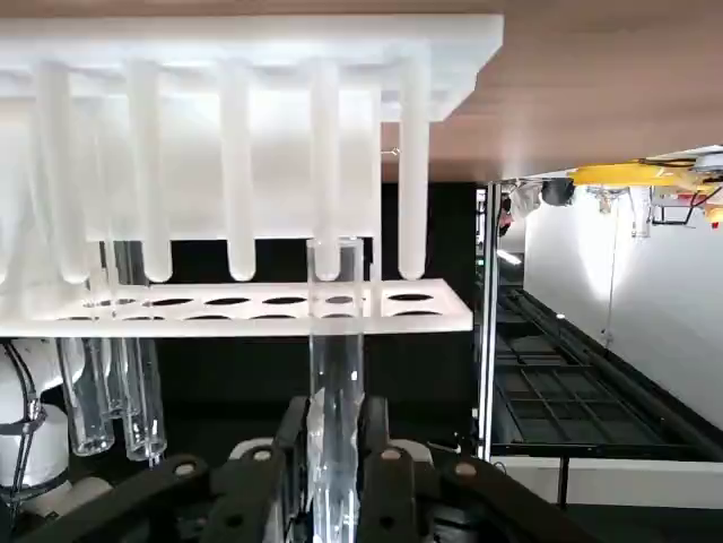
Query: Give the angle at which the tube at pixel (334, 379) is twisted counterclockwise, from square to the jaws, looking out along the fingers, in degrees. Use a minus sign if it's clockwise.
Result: -1
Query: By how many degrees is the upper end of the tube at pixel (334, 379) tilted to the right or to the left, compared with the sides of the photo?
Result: Right by 1°
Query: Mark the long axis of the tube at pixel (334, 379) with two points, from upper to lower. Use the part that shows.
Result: (336, 238) and (333, 542)
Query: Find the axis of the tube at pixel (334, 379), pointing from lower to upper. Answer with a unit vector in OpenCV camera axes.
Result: x=0.01, y=-1.00, z=-0.03
